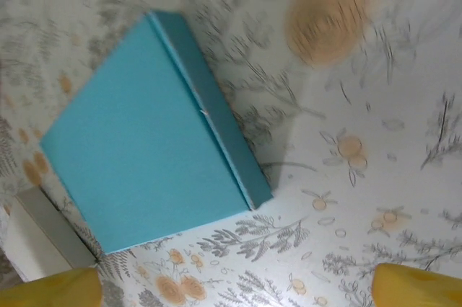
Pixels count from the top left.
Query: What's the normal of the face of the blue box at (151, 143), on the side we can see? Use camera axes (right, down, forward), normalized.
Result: x=-0.49, y=0.32, z=-0.81
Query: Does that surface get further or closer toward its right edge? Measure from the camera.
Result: Closer.
